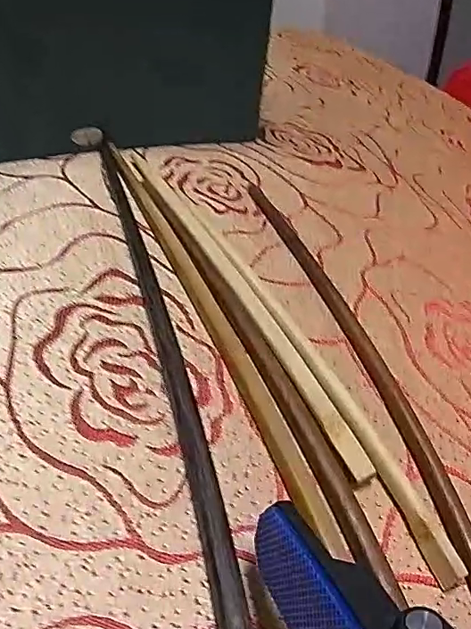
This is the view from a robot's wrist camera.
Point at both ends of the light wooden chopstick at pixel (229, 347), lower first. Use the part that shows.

(329, 550) and (112, 152)

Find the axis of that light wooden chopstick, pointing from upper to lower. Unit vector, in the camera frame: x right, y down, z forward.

x=0.40, y=0.66, z=-0.64

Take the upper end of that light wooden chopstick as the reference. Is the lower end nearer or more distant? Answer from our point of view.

nearer

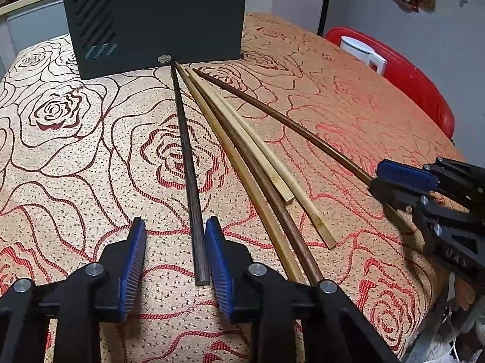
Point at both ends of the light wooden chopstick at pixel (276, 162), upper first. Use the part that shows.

(207, 85) and (335, 246)

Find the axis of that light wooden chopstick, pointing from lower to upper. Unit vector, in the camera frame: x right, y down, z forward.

x=-0.49, y=-0.73, z=0.48

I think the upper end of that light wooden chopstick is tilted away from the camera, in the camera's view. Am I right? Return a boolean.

true

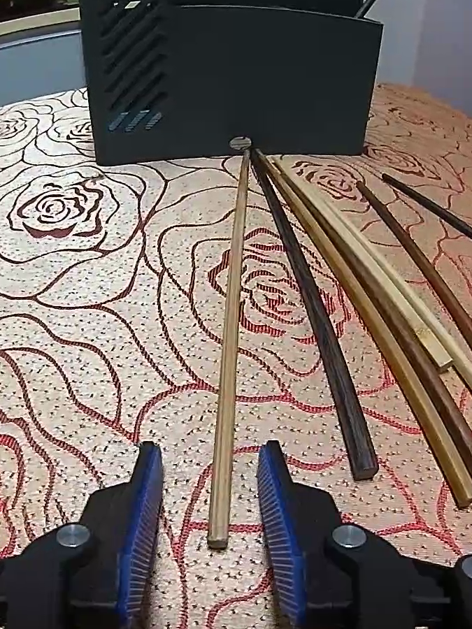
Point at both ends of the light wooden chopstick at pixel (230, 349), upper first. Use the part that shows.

(242, 148) and (214, 549)

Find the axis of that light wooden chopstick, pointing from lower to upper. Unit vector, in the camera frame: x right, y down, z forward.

x=0.04, y=-0.67, z=0.74

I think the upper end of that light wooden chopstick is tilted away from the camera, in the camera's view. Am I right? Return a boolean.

true

